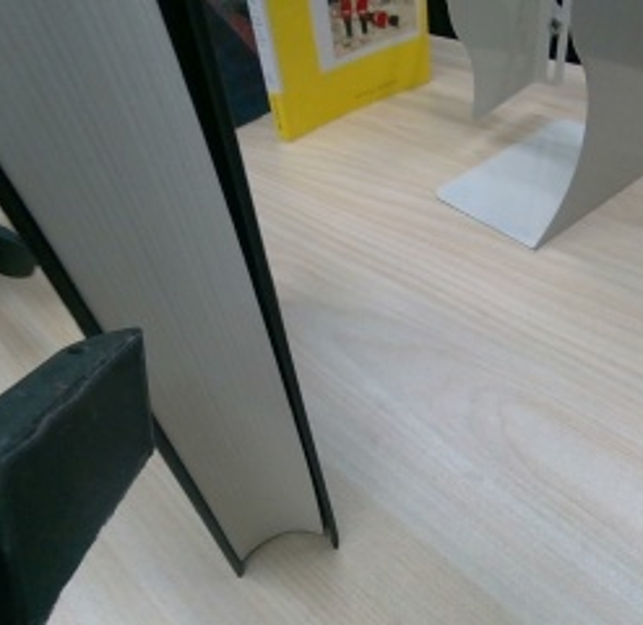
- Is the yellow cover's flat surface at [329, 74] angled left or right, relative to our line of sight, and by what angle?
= 34° right.
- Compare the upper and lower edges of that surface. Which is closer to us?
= Upper.
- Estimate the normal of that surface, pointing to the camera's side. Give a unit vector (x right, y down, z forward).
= x=0.54, y=0.50, z=-0.68
